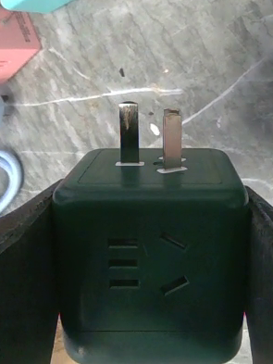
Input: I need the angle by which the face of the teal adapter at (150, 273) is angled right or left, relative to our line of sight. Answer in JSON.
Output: {"direction": "left", "degrees": 4}
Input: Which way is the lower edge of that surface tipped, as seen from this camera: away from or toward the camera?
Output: Away
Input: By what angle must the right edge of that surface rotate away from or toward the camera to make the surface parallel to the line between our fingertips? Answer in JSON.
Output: {"turn": "none", "degrees": 0}
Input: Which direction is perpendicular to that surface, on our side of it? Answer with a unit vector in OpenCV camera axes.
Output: [-0.09, 0.31, -0.95]
